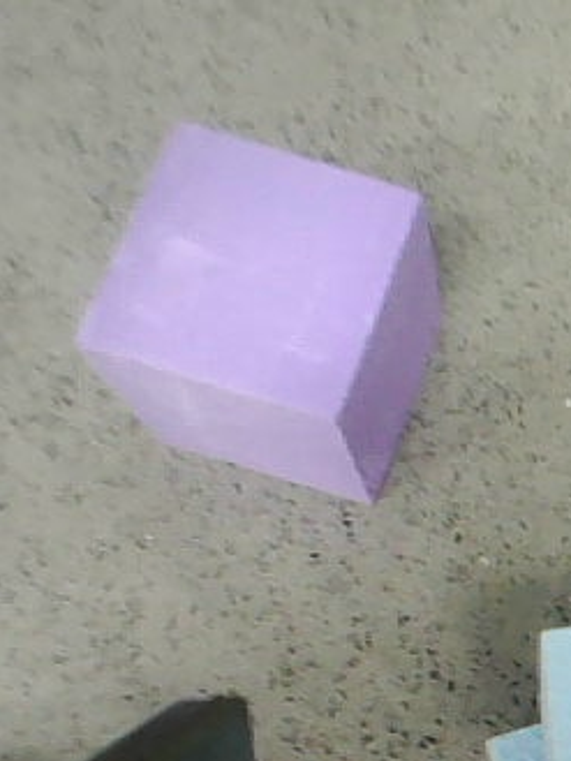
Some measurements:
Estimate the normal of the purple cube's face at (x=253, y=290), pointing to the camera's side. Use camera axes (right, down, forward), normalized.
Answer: x=-0.18, y=-0.39, z=-0.90
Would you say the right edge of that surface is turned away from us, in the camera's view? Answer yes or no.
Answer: no
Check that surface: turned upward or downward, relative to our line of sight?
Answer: up
